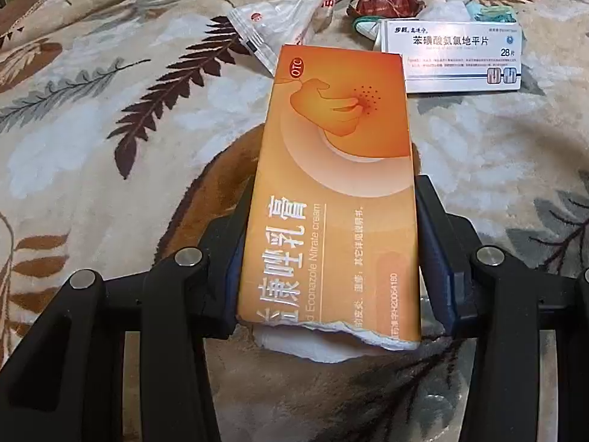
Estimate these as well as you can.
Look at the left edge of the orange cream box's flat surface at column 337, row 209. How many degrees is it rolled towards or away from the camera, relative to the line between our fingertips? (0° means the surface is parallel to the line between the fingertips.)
Towards the camera by 7 degrees

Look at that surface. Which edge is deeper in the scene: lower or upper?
The upper edge

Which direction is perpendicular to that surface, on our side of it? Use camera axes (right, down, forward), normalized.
[0.03, -0.38, -0.93]

